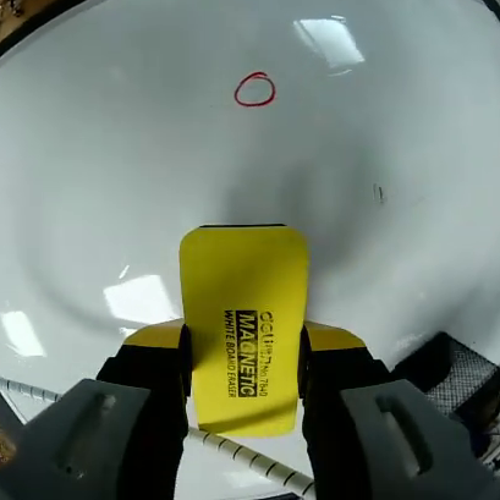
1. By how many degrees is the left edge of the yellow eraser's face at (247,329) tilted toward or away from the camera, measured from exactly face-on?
1 deg toward
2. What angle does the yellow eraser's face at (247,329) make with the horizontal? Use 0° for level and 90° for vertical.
6 deg
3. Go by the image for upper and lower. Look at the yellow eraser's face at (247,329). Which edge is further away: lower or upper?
lower
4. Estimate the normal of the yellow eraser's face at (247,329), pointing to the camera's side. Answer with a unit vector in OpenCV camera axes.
(0.02, 0.10, -1.00)
